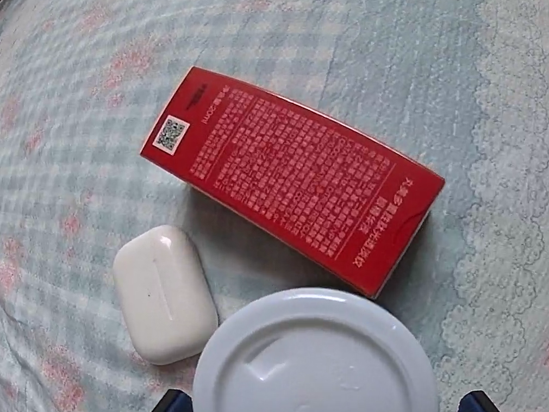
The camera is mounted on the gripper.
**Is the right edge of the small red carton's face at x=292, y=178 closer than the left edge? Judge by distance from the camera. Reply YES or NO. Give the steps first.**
Normal (right, down, forward): x=-0.35, y=-0.15, z=-0.92
Result: YES

